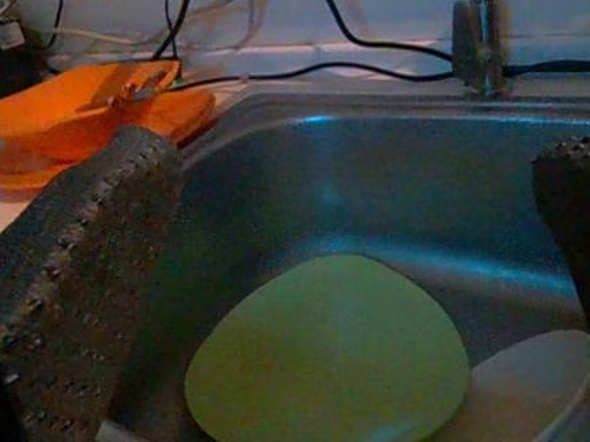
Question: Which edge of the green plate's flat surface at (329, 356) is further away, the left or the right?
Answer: left

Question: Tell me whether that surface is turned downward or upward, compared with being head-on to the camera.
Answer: up

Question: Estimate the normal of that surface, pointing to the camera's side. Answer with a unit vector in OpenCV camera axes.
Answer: [-0.19, -0.82, -0.54]

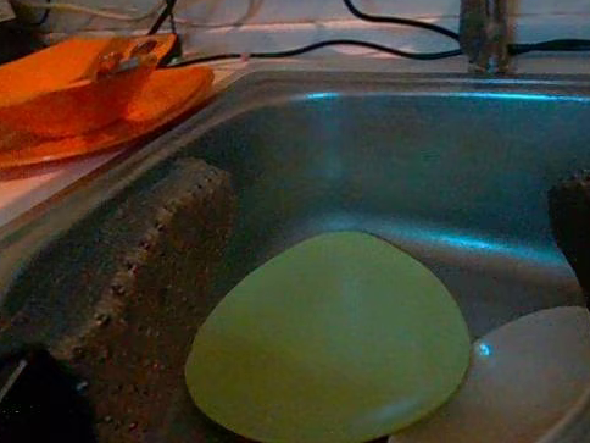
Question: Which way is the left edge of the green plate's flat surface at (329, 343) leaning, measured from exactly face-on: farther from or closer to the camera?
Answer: farther

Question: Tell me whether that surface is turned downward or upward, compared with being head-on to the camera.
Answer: up

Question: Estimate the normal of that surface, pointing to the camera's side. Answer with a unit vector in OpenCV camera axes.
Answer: [-0.21, -0.79, -0.58]

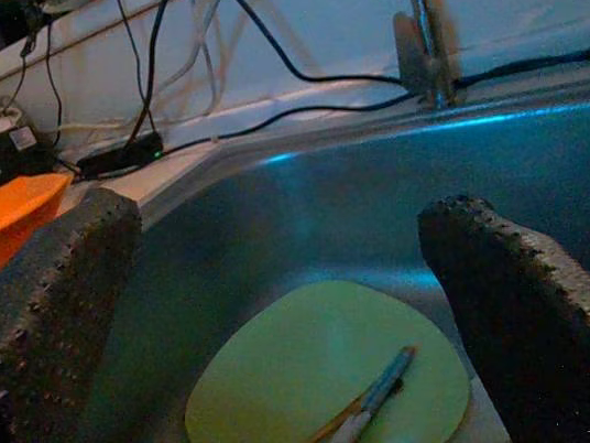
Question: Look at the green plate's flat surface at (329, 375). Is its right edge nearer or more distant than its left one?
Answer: nearer

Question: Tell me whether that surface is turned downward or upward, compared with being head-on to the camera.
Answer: up

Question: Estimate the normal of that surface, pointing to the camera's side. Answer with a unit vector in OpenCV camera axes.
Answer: [-0.33, -0.80, -0.51]

